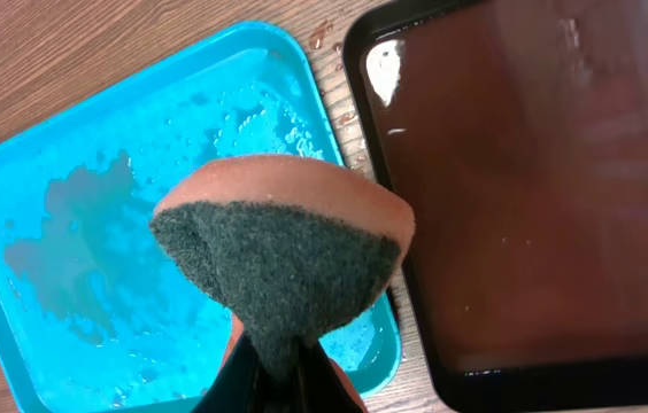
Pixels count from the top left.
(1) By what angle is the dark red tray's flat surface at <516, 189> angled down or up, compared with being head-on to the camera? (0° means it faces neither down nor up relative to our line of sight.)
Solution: 6° down
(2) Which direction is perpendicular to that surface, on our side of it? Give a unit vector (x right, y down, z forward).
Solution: [-0.15, 0.14, -0.98]
